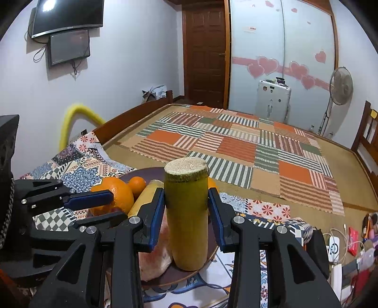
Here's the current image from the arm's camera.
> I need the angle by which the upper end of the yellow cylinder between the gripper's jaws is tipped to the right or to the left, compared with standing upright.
2° left
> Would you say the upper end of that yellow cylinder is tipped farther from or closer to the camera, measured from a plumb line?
farther
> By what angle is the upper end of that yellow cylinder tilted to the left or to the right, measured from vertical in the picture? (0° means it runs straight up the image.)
2° left
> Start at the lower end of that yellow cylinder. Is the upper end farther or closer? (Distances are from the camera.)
closer
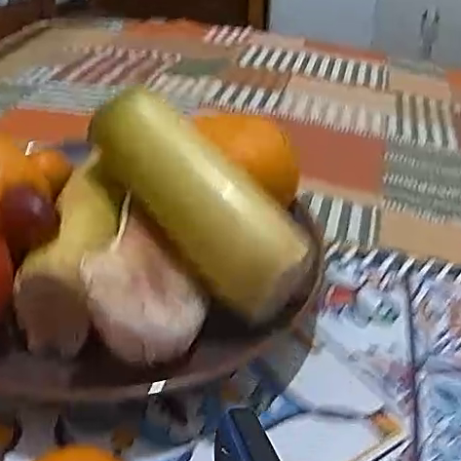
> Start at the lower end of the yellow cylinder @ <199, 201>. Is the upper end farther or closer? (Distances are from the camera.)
farther
